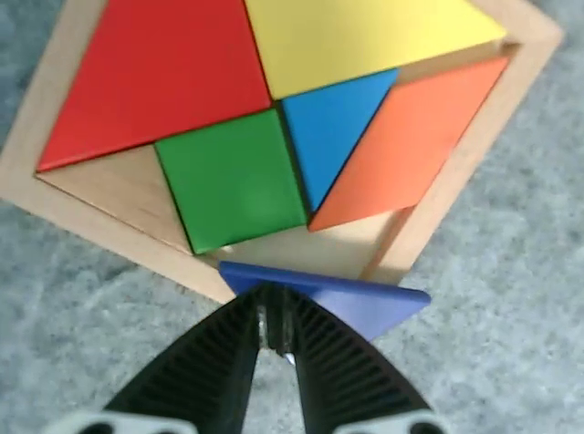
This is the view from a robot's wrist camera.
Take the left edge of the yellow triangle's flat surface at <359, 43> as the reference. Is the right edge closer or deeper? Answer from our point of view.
Deeper.
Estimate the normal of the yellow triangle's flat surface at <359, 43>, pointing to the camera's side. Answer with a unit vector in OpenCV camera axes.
[0.08, 0.23, -0.97]
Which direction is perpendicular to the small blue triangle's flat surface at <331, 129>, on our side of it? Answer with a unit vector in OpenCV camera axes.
[0.07, 0.24, -0.97]
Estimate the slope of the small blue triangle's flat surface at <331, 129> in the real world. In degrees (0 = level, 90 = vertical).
1 degree.
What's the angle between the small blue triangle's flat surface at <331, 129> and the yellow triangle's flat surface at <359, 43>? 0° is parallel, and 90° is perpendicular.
1 degree.
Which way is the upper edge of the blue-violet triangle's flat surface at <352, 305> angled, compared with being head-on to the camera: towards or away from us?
Towards us.
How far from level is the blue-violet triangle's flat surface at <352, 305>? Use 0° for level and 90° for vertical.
12 degrees.
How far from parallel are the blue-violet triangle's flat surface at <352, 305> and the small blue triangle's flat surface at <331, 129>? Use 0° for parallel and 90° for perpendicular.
12 degrees.
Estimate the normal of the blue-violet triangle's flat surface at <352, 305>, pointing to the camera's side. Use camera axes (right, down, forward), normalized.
[-0.08, 0.39, -0.92]
